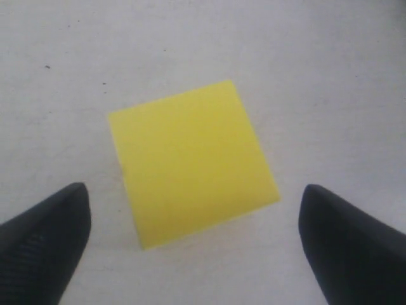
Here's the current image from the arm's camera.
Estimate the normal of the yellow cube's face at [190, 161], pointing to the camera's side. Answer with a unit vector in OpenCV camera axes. x=0.06, y=-0.31, z=-0.95
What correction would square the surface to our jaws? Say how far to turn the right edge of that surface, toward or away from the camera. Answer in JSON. {"turn": "toward", "degrees": 1}
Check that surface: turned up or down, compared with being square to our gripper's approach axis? up
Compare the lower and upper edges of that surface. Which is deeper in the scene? upper
